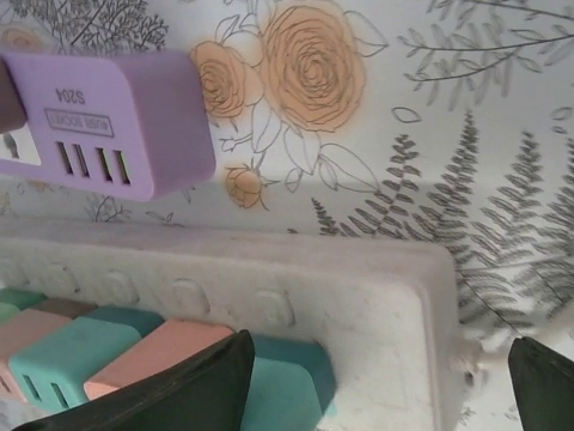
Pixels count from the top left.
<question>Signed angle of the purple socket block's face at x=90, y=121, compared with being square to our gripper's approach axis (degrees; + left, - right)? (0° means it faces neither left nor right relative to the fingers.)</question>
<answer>25</answer>
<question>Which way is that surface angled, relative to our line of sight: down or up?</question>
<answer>down</answer>
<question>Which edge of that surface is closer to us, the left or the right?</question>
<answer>right</answer>
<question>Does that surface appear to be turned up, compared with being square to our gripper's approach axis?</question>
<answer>yes</answer>
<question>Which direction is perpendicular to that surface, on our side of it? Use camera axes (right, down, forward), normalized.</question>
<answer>[-0.56, 0.38, -0.74]</answer>
